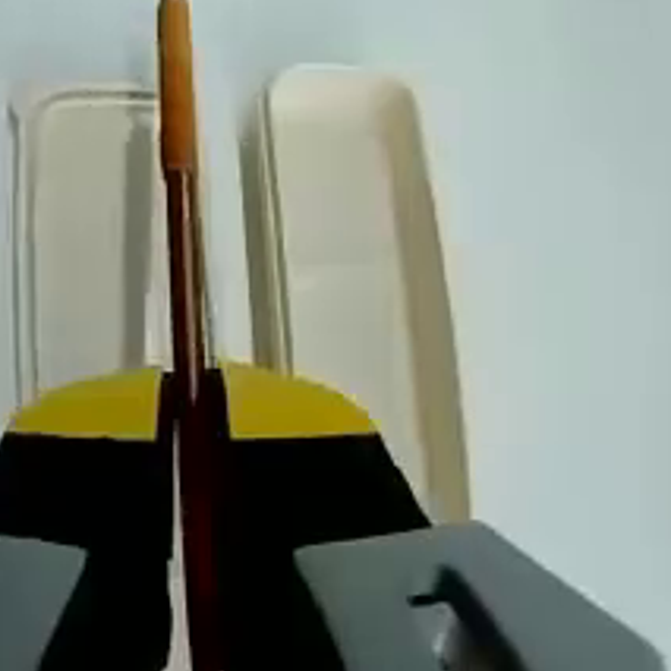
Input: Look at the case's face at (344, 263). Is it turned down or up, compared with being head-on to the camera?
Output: Up
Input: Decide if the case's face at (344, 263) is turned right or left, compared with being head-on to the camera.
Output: Right
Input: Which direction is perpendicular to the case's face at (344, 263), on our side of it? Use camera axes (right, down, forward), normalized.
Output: [0.34, -0.15, -0.93]
